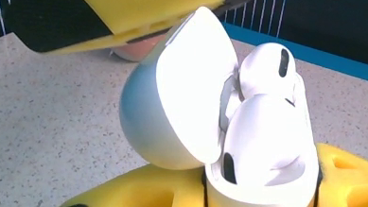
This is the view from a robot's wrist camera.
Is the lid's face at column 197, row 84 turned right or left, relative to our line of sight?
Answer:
right
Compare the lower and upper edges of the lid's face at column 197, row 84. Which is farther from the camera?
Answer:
upper
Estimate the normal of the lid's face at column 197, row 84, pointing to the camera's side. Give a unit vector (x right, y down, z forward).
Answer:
[0.80, -0.33, -0.50]
